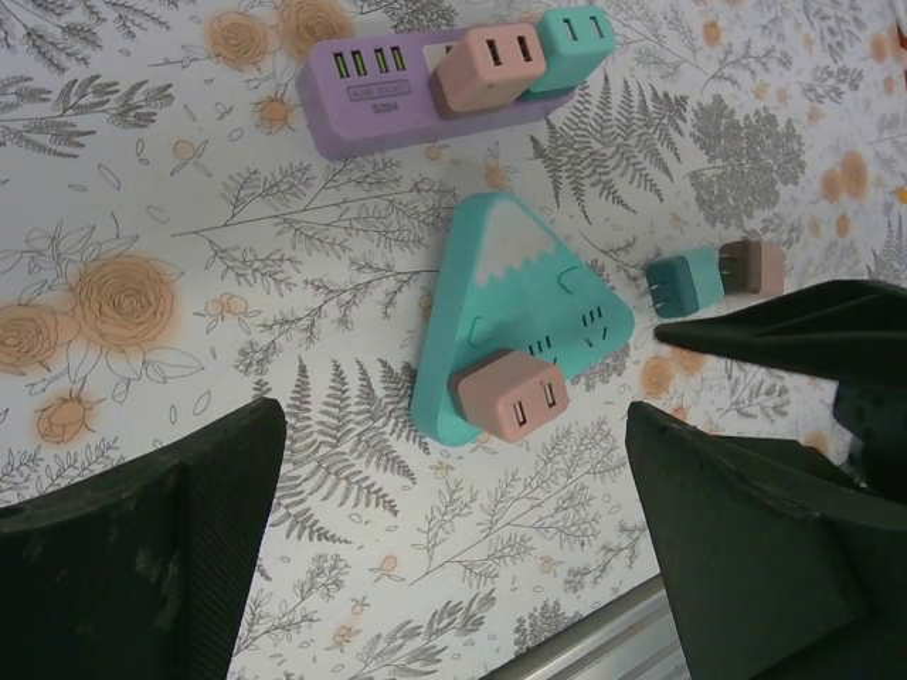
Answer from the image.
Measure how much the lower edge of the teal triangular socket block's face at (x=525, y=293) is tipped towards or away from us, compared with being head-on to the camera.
5 degrees away

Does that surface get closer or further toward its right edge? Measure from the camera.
Further

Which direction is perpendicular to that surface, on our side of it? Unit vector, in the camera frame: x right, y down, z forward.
[0.54, 0.13, -0.83]

